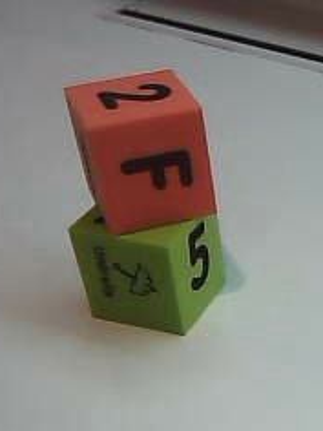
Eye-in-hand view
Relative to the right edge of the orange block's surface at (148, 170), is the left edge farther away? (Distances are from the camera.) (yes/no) no
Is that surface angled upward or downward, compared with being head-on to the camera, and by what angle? 25° down
